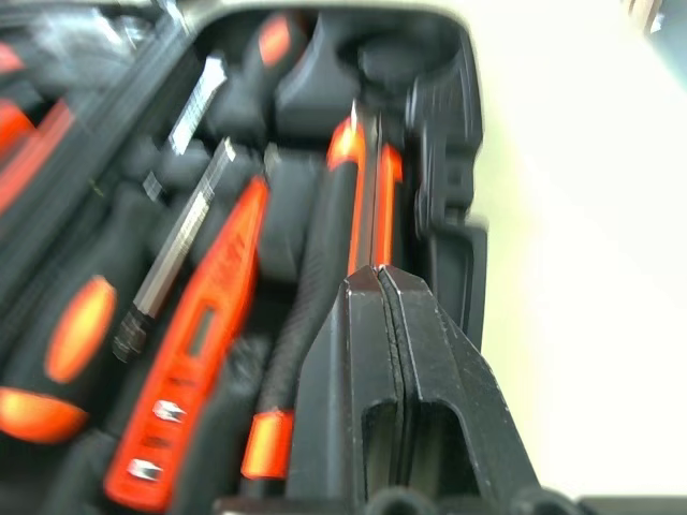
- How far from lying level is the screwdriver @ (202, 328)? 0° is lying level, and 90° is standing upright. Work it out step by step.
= Ends: upper (265, 179); lower (128, 507)
Axis, lower to upper (right, down, forward): (0.20, -0.81, 0.55)
Up: (0.01, -0.55, -0.83)
Result: 0 degrees
